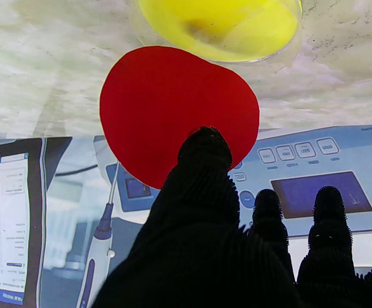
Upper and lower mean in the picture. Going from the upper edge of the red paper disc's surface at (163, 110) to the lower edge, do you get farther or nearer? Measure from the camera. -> nearer
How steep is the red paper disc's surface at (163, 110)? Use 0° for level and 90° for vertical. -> 90 deg
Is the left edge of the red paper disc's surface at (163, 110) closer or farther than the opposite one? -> closer
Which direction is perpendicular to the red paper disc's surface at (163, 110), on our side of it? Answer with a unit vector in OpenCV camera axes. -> (0.21, -0.13, -0.97)
